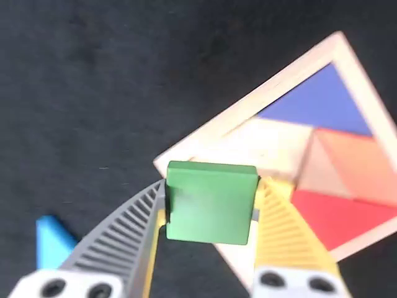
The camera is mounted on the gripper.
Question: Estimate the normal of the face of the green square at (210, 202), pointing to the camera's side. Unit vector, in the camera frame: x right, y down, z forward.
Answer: x=-0.09, y=0.36, z=-0.93

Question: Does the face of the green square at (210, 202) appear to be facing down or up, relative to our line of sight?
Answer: Down.

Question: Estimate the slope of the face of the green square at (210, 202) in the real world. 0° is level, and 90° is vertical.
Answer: 6 deg.

